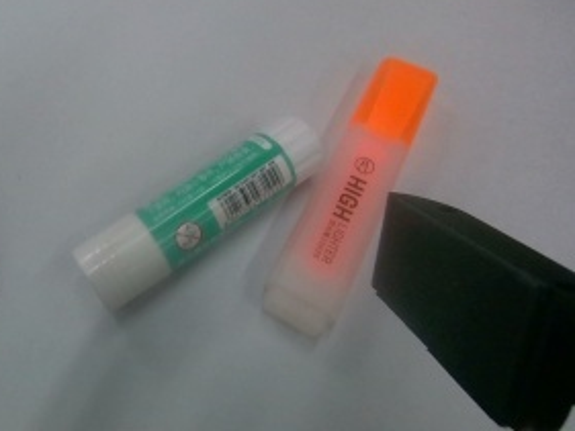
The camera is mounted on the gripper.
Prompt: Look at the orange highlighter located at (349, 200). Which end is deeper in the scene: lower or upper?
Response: the upper end

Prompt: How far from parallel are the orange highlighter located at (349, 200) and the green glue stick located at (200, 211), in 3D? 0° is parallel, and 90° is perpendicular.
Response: 23 deg

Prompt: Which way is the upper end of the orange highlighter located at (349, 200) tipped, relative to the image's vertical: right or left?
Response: right

